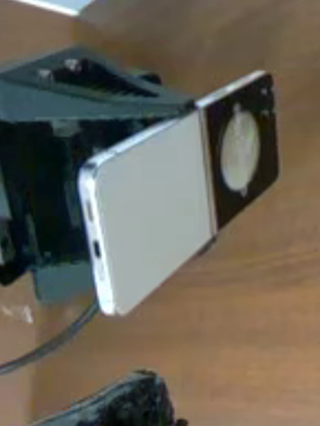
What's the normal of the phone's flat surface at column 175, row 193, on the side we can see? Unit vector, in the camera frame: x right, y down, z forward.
(0.84, 0.12, -0.52)

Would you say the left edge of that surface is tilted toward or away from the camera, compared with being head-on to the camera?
Toward

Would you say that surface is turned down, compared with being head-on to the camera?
Yes

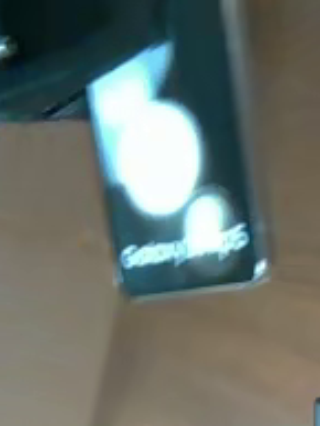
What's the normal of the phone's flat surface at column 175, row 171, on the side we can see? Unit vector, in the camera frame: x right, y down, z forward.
(-0.74, 0.03, -0.67)

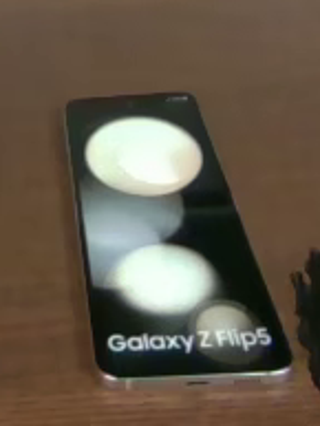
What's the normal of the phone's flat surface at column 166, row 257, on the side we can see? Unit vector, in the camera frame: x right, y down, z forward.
(0.05, -0.70, -0.71)

